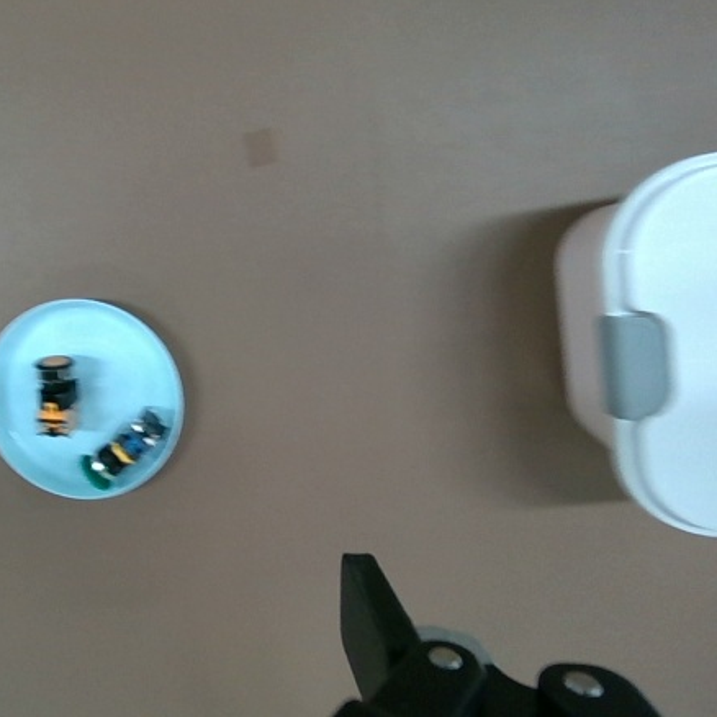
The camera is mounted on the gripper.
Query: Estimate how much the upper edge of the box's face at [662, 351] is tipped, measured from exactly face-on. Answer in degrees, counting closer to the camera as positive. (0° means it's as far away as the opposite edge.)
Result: 9
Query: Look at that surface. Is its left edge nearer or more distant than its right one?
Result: Nearer.
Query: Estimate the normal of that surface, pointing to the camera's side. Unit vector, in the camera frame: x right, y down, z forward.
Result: x=0.13, y=0.15, z=-0.98
